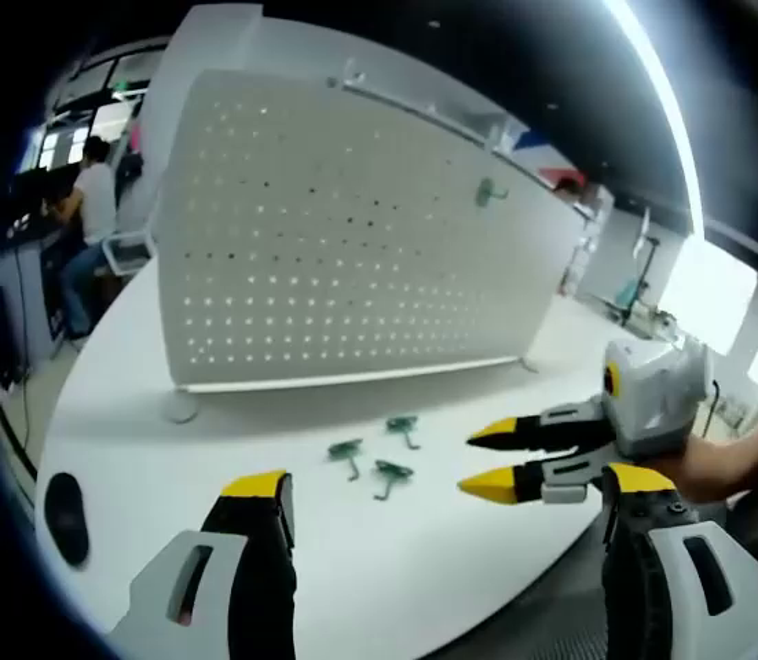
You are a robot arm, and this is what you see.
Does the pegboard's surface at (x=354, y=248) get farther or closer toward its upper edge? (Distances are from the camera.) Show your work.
Normal (right, down, forward): [0.41, 0.49, -0.77]
Result: closer
